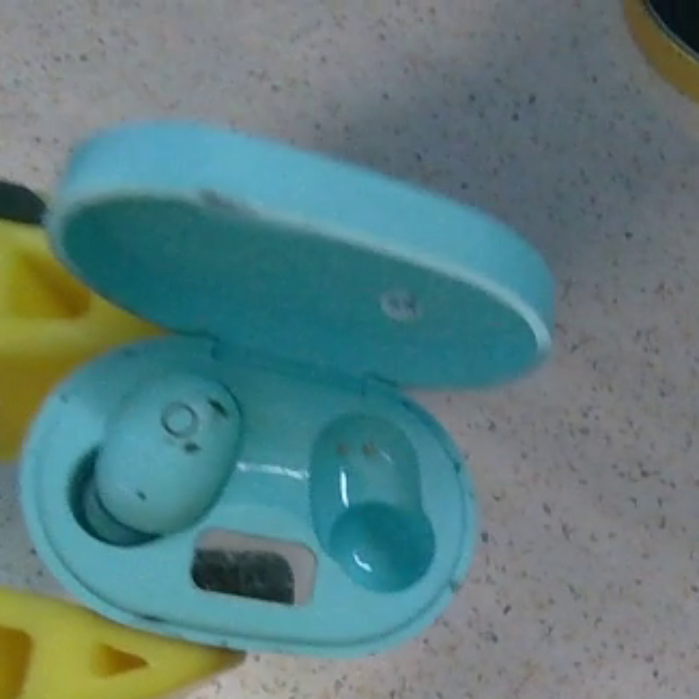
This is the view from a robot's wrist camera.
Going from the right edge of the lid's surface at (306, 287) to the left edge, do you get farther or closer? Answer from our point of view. farther
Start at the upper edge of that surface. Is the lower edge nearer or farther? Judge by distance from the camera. farther
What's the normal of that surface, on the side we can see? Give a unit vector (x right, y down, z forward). [-0.18, 0.91, -0.38]
